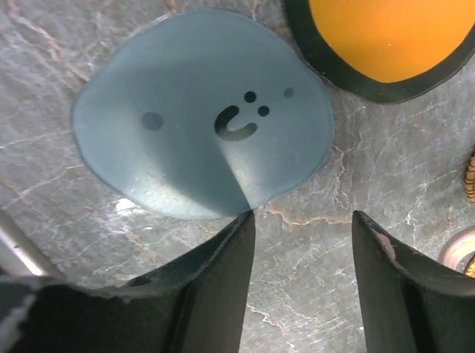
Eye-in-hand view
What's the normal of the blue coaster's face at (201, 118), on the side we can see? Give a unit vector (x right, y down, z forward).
x=0.15, y=0.62, z=-0.77

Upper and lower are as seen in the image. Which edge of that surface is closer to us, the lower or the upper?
the upper edge

